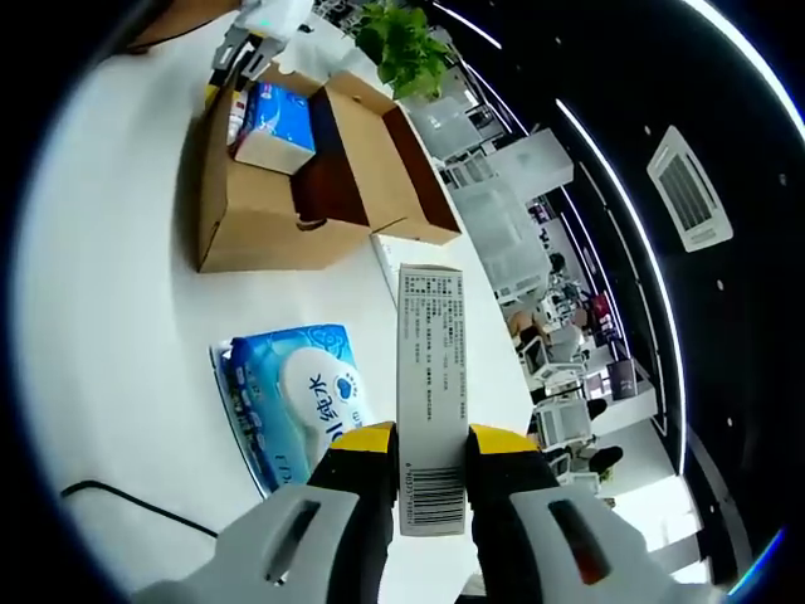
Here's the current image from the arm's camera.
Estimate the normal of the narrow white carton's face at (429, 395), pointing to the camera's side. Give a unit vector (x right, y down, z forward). x=0.05, y=-0.26, z=-0.96
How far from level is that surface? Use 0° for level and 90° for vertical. 50°.
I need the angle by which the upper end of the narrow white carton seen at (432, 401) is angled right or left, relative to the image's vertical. Left by 1°.
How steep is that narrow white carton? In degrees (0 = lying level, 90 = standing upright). 12°.
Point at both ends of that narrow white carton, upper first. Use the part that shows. (428, 264) and (434, 535)
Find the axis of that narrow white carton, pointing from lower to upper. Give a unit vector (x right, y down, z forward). x=0.00, y=-0.96, z=0.26
